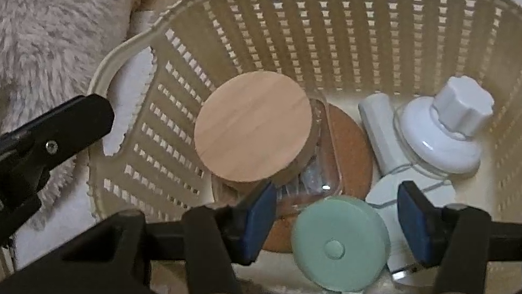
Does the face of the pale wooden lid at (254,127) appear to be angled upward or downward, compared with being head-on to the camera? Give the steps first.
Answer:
Normal (right, down, forward): x=-0.30, y=-0.40, z=-0.87
Result: Up.
